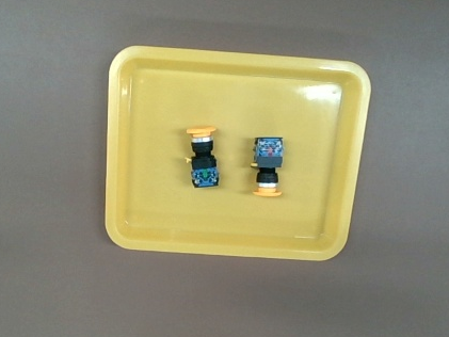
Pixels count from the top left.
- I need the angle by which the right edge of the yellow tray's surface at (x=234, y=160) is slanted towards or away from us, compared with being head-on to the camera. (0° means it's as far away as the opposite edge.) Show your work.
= Normal (right, down, forward): x=0.11, y=0.12, z=-0.99
Result: Away by 8 degrees.
